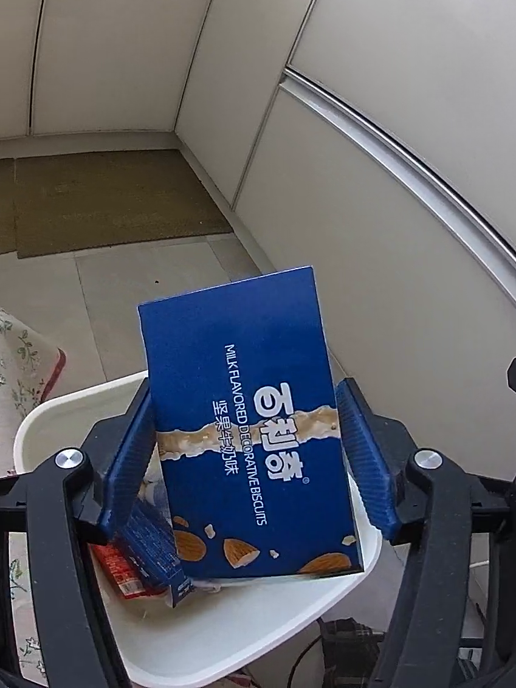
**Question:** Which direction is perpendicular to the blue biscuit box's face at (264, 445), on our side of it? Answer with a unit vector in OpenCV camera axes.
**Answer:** [-0.15, -0.26, -0.95]

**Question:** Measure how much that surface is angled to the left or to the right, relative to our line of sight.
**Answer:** To the left by 7 degrees.

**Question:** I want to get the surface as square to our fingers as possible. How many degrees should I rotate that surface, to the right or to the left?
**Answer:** Turn it to the right by 13 degrees.

